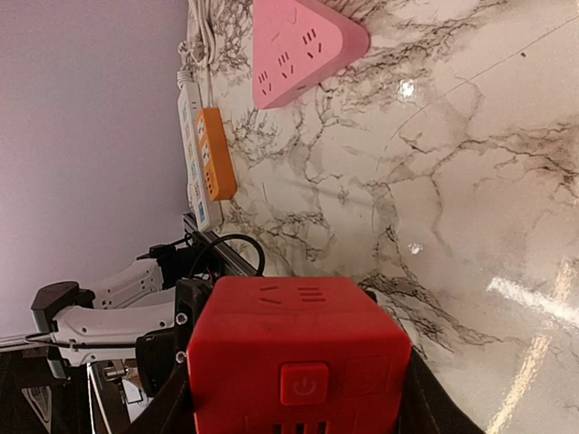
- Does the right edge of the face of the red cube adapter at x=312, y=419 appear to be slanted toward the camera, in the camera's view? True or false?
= false
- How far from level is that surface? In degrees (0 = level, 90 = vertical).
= 64°
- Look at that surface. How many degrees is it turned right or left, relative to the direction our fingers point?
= right by 5°
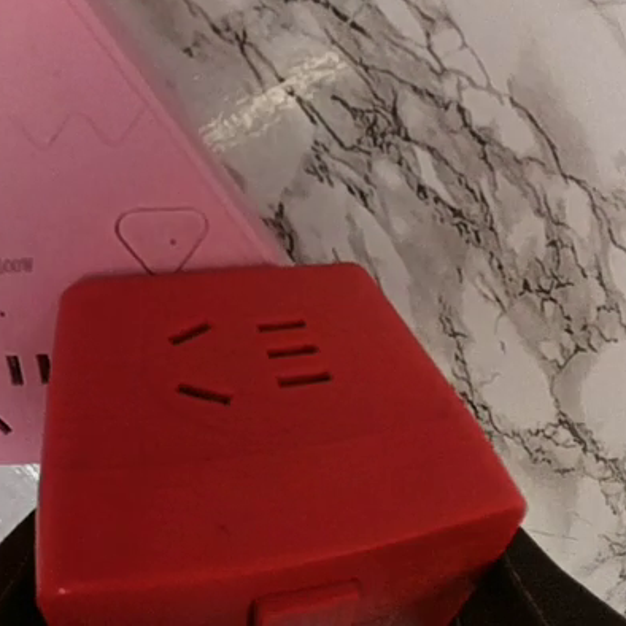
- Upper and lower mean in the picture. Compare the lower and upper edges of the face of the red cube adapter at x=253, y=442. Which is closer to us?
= the lower edge
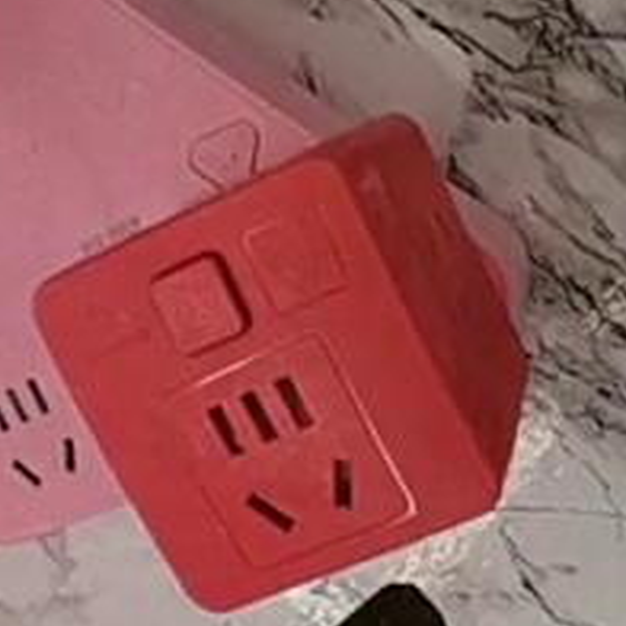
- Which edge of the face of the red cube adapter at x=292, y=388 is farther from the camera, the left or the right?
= the left edge
